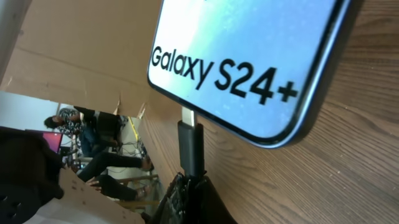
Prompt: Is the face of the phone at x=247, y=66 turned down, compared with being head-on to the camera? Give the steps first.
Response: Normal (right, down, forward): x=-0.74, y=-0.09, z=-0.67
Result: No

